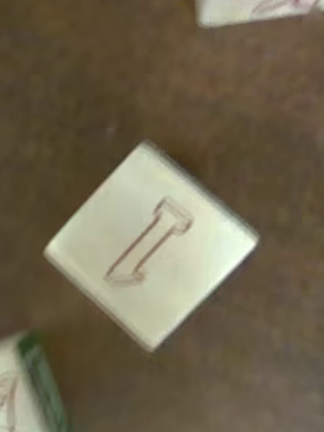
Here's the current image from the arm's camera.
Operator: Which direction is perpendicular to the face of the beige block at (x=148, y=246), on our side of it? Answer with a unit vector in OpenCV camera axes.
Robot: [0.07, -0.15, -0.99]
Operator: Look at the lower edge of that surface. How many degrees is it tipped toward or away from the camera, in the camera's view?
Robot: Toward by 5 degrees.
